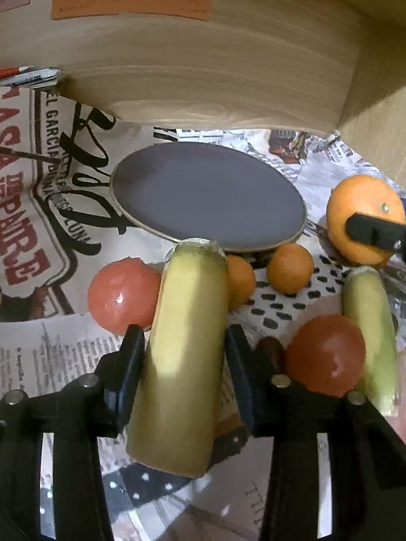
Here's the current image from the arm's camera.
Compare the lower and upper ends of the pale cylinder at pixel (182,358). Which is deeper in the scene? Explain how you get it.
Ends: upper (201,240); lower (162,473)
Axis, lower to upper (right, down, forward): (0.11, -0.80, 0.58)
Result: upper
